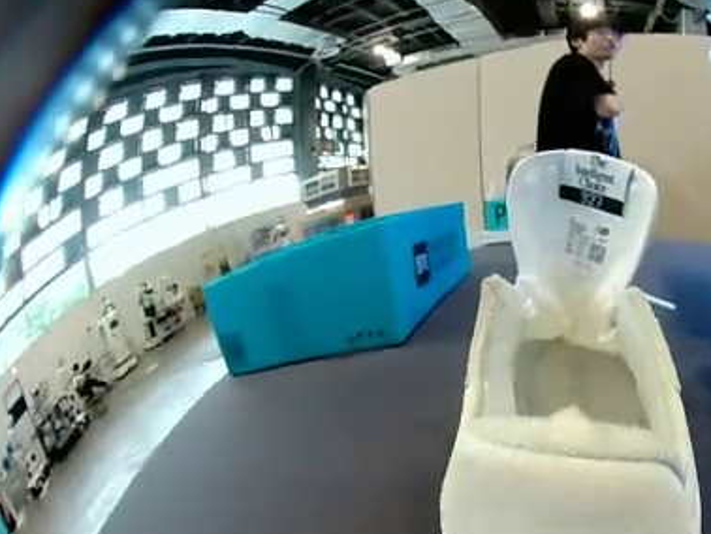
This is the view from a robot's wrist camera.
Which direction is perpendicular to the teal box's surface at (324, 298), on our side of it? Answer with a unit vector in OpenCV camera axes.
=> (-0.43, 0.26, -0.87)
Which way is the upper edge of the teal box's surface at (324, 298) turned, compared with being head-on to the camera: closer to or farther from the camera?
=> closer
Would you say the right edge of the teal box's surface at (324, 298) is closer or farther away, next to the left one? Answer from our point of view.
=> closer
